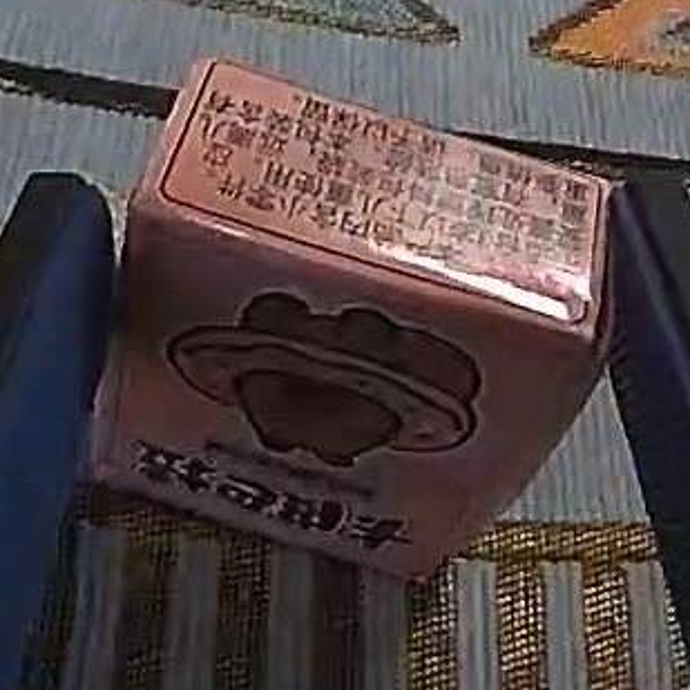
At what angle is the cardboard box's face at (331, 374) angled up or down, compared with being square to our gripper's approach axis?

Down by 21°.

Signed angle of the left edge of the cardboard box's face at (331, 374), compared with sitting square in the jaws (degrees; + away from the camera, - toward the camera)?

12

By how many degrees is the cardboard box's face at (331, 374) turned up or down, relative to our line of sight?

Down by 58°.

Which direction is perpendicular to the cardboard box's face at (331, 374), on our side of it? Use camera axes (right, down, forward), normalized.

(-0.21, 0.81, -0.54)

